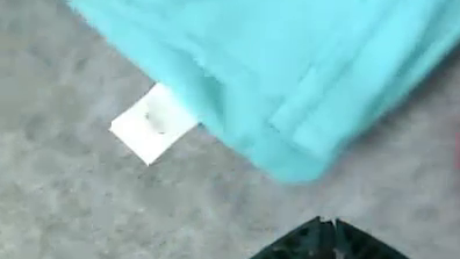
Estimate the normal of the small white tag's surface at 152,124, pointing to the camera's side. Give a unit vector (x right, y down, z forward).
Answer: (-0.29, 0.40, -0.87)
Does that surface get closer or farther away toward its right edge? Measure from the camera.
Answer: Closer.
